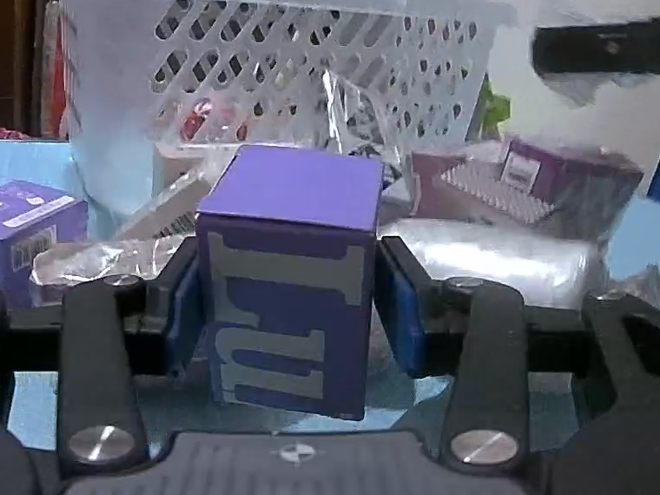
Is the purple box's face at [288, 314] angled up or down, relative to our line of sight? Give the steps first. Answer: Normal (right, down, forward): x=-0.15, y=0.46, z=-0.87
Result: down
